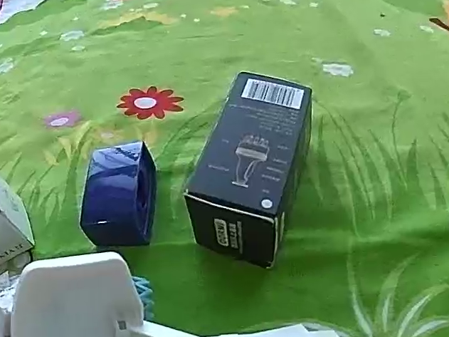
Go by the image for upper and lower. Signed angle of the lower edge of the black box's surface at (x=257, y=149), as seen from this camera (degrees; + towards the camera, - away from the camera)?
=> 43
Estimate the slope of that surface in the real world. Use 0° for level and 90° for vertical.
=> 0 degrees
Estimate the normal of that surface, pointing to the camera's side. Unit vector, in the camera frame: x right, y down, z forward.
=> x=-0.08, y=-0.65, z=-0.76
